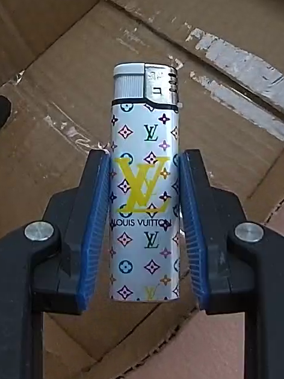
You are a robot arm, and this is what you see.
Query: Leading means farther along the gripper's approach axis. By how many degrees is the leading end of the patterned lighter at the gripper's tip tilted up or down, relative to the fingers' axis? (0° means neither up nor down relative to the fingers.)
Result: 52° up
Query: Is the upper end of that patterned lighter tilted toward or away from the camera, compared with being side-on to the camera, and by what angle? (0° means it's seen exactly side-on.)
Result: 5° away
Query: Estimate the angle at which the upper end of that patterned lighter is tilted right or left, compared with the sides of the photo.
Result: 0°
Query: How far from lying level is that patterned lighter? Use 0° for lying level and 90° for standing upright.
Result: 8°
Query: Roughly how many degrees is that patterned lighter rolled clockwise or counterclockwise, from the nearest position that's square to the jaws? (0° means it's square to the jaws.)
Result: 1° counterclockwise
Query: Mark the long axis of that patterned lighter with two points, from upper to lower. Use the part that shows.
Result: <142, 63> and <144, 301>
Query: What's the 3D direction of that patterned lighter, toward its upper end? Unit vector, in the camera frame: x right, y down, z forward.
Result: x=-0.01, y=-1.00, z=0.07
